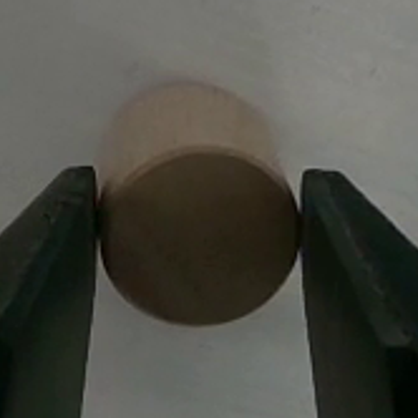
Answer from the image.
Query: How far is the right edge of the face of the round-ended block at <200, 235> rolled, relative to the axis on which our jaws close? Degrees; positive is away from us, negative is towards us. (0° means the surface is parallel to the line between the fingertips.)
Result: 7
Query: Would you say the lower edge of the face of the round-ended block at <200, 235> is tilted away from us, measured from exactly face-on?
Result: Yes.
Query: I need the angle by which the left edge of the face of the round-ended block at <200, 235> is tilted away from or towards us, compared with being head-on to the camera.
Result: 7° towards.
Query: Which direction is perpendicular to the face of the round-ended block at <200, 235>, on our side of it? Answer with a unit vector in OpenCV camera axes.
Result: (0.12, 0.49, -0.87)
